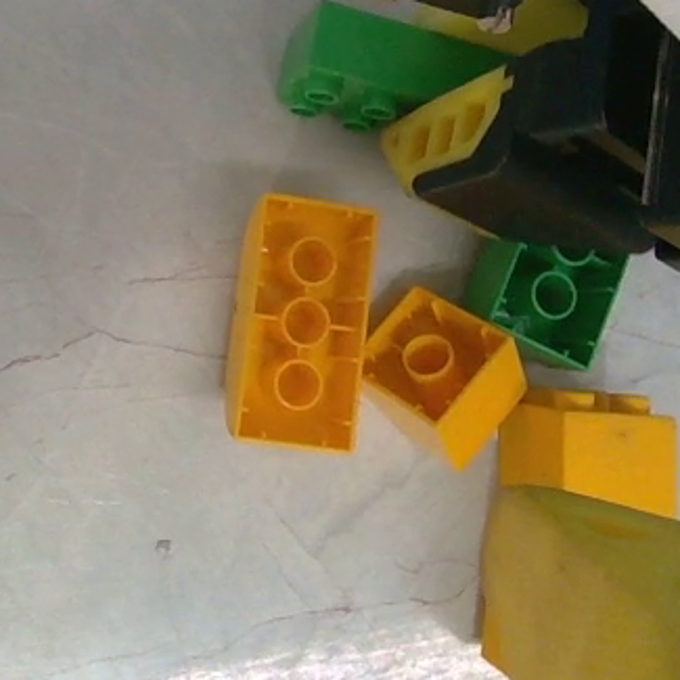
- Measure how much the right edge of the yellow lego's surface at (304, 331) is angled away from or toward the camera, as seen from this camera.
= Away by 13°.
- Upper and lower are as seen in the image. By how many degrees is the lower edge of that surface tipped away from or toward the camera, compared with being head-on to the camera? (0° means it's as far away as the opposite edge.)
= Toward by 2°.
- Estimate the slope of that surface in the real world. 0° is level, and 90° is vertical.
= 5°.
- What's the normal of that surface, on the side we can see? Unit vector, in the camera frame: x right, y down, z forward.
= (0.27, -0.02, -0.96)
